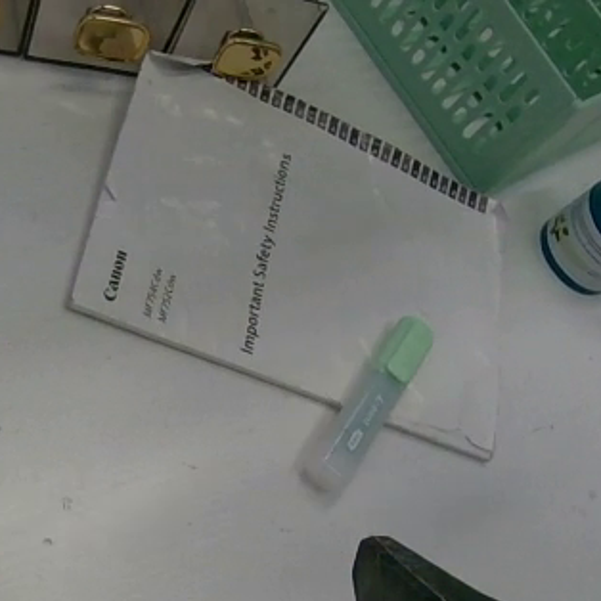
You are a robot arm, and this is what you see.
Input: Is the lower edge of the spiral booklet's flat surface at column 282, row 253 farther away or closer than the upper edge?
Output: Closer.
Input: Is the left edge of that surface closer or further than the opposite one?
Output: Closer.
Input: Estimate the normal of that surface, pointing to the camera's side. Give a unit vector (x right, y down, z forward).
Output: x=0.49, y=-0.41, z=-0.77
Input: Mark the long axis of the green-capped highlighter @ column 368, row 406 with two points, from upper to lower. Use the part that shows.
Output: column 422, row 320 and column 317, row 487
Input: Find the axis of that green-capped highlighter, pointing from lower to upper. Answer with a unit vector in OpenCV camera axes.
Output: x=0.47, y=-0.65, z=0.60
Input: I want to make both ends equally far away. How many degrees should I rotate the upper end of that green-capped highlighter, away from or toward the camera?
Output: Turn it toward the camera by 34 degrees.
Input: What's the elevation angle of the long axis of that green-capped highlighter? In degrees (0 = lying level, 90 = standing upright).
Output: 6 degrees.
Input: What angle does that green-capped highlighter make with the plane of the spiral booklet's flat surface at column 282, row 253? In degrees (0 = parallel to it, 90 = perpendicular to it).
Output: 2 degrees.
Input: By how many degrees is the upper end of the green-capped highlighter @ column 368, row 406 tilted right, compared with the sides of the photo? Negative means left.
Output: 32
